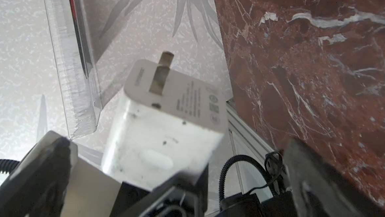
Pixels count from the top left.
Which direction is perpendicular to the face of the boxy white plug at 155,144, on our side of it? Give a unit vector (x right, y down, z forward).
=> (-0.09, 0.68, -0.73)
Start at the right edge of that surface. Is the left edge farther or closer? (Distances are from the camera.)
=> Farther
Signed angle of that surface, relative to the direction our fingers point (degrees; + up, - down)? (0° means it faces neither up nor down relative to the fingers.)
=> 3
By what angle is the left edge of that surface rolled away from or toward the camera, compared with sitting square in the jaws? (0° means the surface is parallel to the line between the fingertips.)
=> 9° away
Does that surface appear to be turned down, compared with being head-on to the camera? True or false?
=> True
